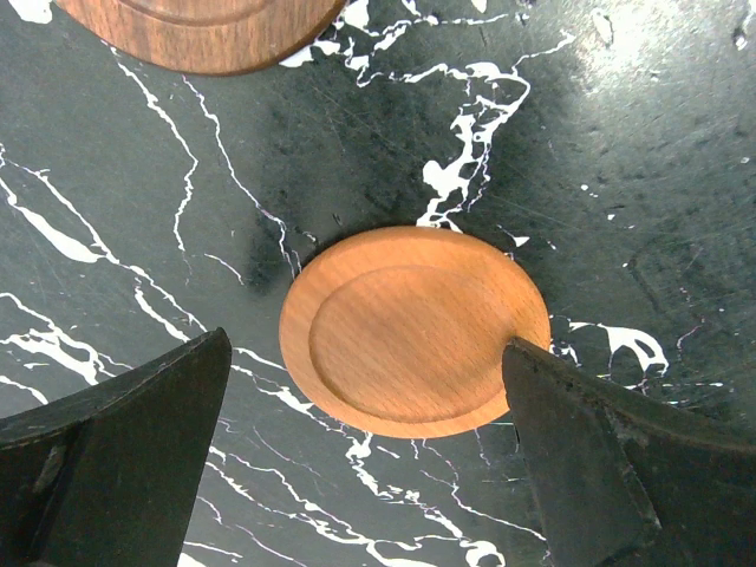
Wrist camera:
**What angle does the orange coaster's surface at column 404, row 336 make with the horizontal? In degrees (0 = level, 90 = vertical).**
4°

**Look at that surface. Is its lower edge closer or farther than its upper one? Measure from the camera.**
Farther

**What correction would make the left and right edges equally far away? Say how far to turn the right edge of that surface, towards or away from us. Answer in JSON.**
{"turn": "away", "degrees": 1}

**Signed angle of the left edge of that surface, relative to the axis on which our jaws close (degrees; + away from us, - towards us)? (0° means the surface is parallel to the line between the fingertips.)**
4

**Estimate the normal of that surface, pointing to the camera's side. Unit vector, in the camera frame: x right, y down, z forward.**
[-0.06, 0.51, -0.85]

